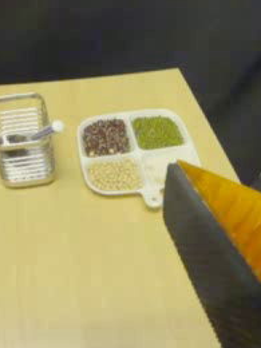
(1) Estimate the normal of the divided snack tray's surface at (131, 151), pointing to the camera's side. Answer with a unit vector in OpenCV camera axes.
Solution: x=0.01, y=-0.58, z=-0.81
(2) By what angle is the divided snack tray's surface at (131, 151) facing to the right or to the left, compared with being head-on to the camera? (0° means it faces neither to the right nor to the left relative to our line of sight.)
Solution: 0°.
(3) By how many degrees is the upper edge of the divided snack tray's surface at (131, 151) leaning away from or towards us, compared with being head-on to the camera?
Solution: 39° away from us.
